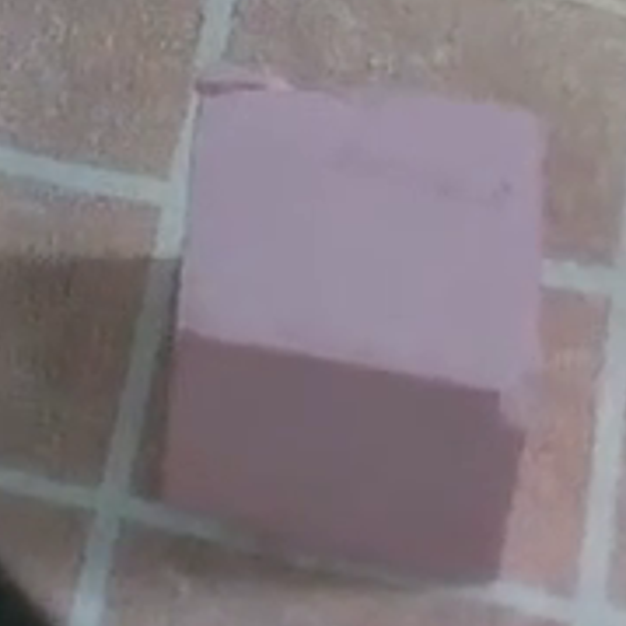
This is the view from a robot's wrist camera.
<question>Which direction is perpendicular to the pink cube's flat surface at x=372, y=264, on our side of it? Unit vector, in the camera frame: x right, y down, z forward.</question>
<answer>[0.07, -0.58, -0.81]</answer>
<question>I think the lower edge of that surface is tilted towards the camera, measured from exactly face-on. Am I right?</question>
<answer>Yep.</answer>
